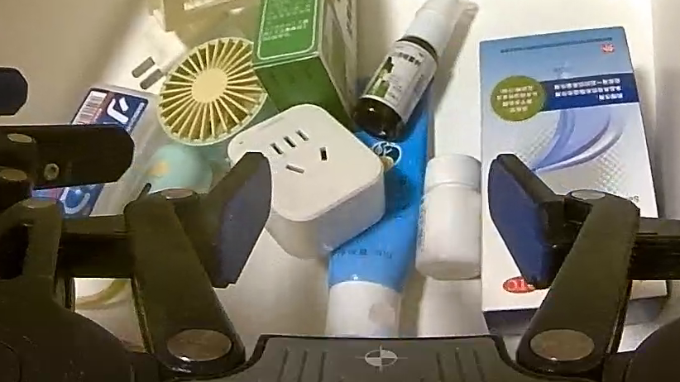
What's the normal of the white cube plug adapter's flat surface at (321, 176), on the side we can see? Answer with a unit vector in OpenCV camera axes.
[-0.11, -0.56, -0.82]
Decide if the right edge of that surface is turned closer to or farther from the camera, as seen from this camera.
Closer.
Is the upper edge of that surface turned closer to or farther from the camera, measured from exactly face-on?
Farther.
